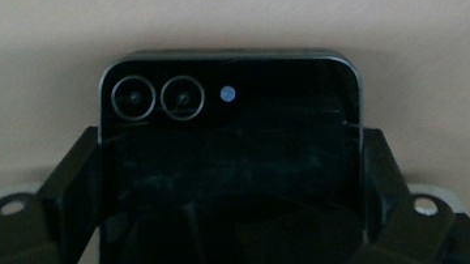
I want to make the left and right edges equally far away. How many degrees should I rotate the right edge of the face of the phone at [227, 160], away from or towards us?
Turn it away from us by 3°.
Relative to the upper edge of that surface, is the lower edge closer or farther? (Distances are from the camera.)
Farther.
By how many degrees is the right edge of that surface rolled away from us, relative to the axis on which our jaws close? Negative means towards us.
1
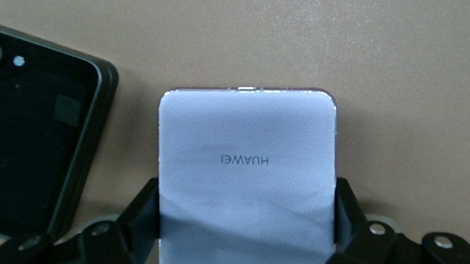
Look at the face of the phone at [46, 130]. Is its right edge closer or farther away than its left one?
Closer.
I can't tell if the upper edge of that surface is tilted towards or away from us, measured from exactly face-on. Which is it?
Towards us.
